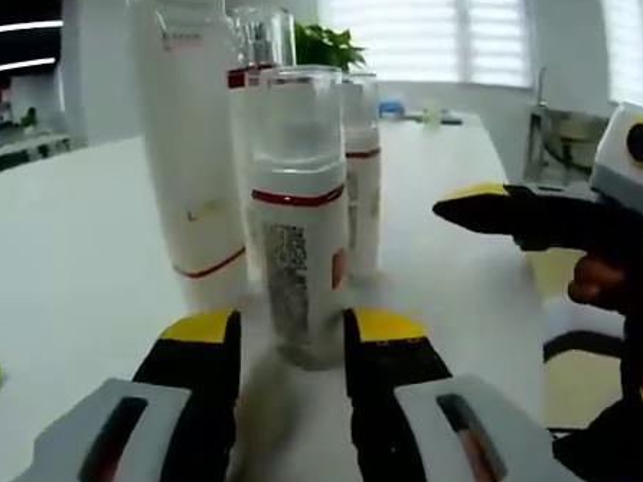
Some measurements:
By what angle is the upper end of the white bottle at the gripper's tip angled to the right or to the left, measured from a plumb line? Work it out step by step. Ends: upper (297,66); lower (305,368)
Axis, lower to upper (right, down, forward): (0.00, -0.89, -0.46)
Up: (-0.02, -0.88, -0.48)
Result: right by 1 degree
